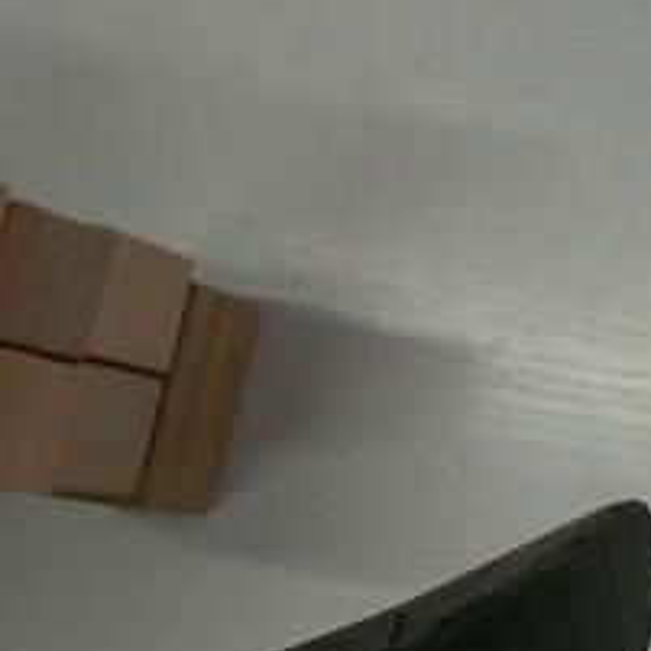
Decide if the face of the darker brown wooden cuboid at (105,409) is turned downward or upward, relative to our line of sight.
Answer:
Downward
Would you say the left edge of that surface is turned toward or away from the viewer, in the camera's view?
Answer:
Toward the viewer
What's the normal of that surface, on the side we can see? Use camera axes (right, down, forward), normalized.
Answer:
(0.86, 0.13, -0.49)
